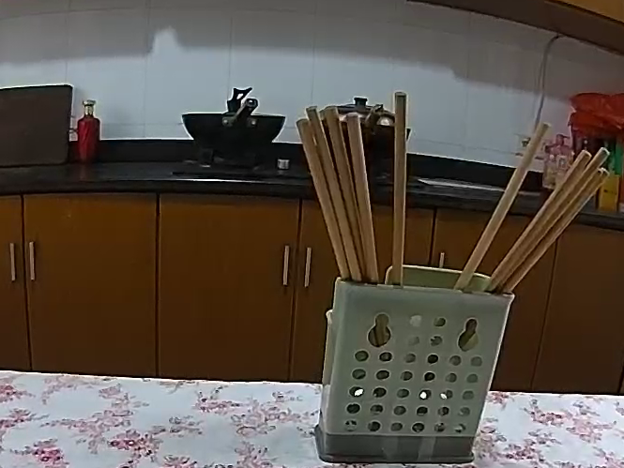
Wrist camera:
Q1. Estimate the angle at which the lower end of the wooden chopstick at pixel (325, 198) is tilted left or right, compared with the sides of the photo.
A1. Right by 15°.

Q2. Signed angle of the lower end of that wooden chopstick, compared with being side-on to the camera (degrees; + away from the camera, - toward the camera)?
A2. 28

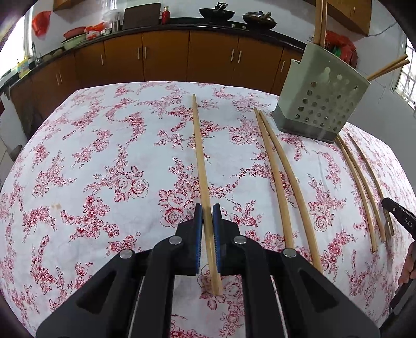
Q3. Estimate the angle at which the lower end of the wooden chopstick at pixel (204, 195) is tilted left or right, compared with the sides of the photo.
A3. Right by 7°.

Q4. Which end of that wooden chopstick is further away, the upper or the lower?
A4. Upper.

